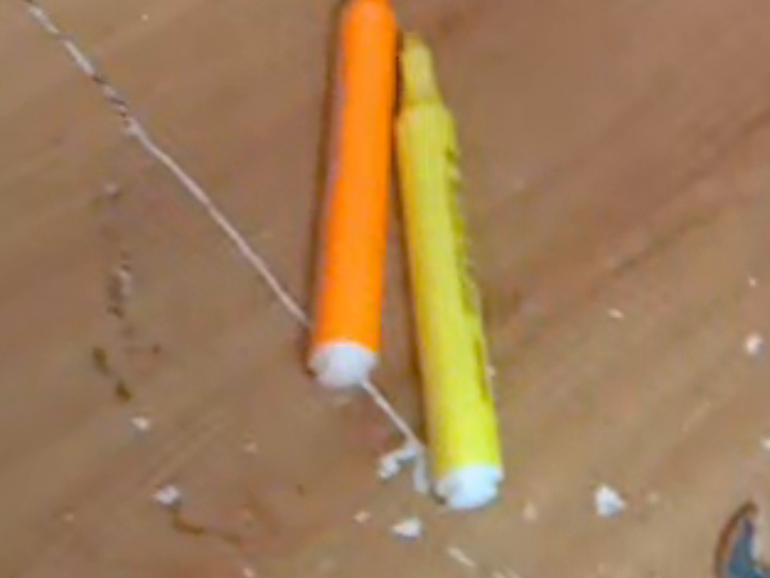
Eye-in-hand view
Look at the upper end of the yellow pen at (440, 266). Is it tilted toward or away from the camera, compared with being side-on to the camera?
Away from the camera.
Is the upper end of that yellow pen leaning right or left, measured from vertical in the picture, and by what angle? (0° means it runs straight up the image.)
7° left.
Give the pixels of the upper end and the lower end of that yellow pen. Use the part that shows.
(409, 35) and (472, 508)
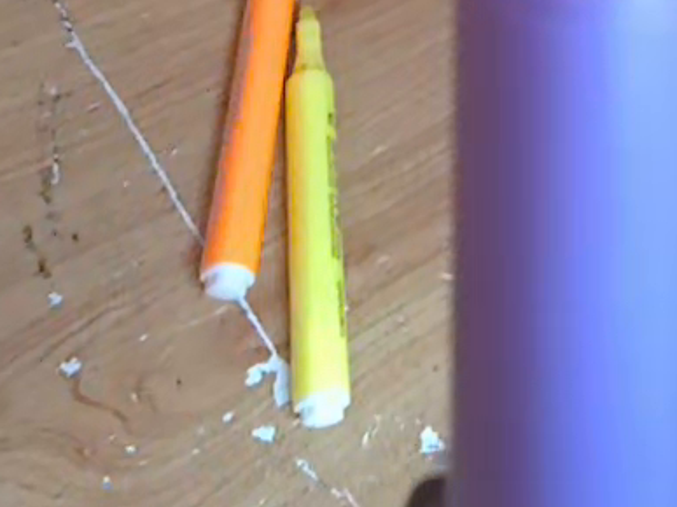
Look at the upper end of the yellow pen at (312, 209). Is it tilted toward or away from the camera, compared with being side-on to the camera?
Away from the camera.
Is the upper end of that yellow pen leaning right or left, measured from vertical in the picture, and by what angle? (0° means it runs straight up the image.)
2° left.
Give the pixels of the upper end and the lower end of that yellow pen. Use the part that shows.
(304, 7) and (321, 427)
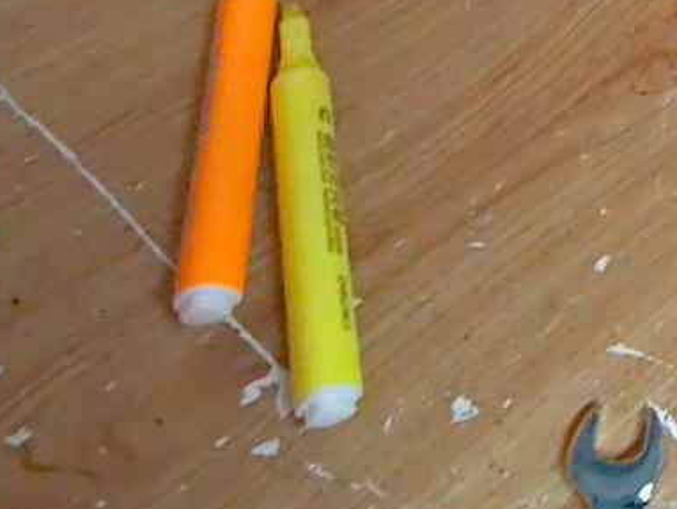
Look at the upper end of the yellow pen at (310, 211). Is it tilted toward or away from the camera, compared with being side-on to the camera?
Away from the camera.
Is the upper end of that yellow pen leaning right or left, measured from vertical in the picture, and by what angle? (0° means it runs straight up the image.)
5° left.
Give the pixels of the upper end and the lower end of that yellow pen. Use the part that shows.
(292, 7) and (329, 426)
